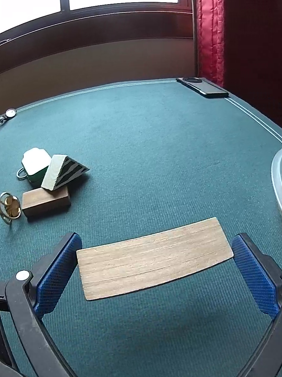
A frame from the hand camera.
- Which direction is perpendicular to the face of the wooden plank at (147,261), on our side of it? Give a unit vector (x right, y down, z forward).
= (0.00, -0.61, -0.80)
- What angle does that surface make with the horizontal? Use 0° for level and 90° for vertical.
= 7 degrees
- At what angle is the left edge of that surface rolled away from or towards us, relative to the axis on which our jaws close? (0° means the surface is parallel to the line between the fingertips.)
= towards by 3 degrees
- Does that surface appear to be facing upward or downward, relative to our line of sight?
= up
